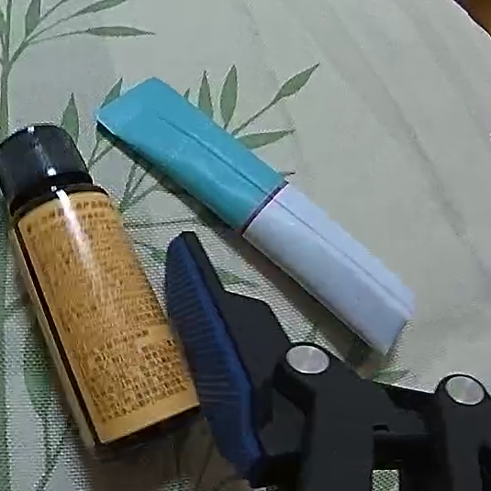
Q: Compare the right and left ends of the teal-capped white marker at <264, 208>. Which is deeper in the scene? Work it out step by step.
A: Ends: left <117, 87>; right <404, 331>
Axis, right to left (right, down, forward): x=-0.74, y=-0.65, z=0.17
Result: Left
